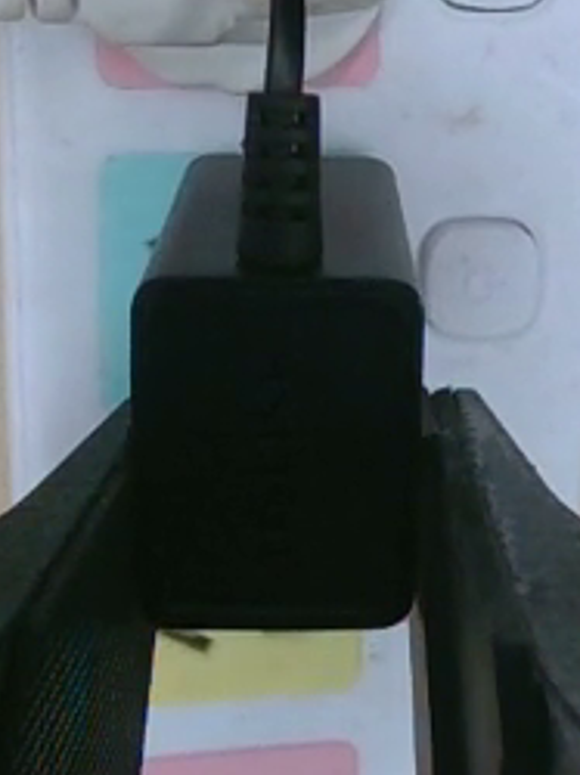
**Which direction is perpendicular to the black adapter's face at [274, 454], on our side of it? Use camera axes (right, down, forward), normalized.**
[0.01, 0.37, -0.93]

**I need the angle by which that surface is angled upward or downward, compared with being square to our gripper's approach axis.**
up by 35°

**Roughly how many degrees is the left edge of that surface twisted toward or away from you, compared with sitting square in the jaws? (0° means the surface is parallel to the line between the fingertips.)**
toward by 4°

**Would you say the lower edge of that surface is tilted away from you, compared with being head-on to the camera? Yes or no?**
yes

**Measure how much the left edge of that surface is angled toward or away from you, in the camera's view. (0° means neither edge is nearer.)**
0°

